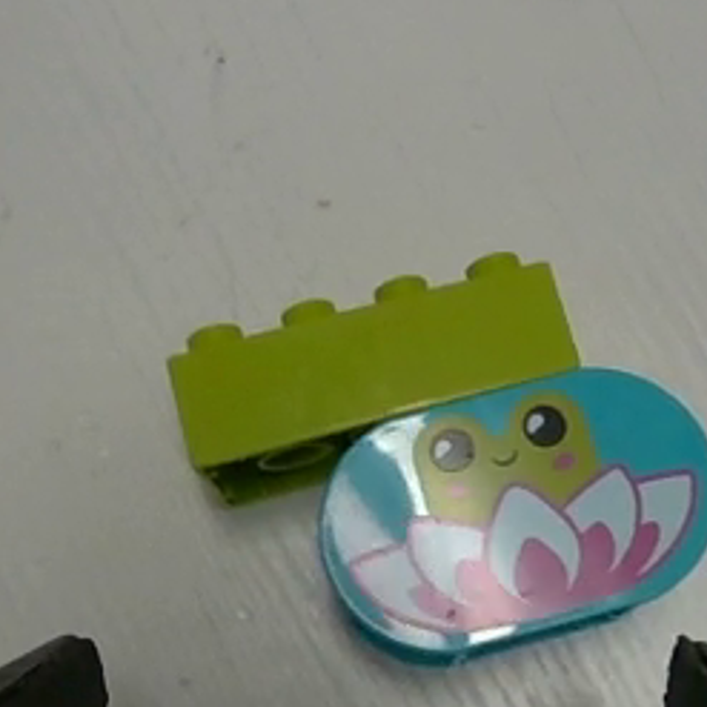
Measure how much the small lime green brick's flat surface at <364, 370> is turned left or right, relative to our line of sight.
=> 3 deg left
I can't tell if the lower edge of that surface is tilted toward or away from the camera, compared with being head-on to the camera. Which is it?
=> Toward
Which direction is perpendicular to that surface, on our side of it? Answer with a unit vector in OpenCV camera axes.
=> [-0.07, -0.35, -0.93]
